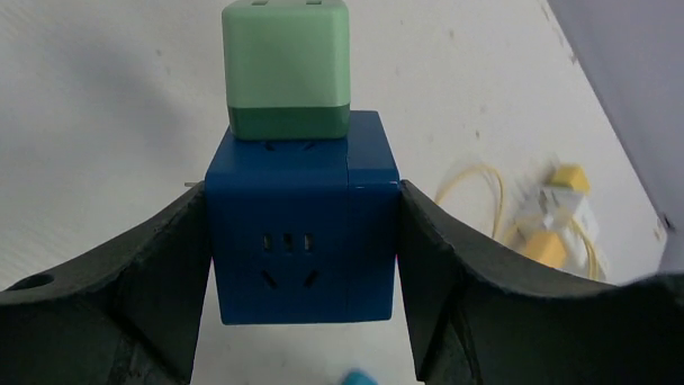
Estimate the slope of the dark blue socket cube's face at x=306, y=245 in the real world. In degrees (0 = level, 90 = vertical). 36°
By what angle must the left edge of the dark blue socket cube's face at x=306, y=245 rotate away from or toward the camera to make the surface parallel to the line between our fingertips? turn it 2° away from the camera
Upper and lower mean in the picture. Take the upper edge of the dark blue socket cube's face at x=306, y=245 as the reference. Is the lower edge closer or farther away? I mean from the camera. farther away
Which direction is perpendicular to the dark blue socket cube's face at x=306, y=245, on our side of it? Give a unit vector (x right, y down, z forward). (0.07, 0.47, -0.88)
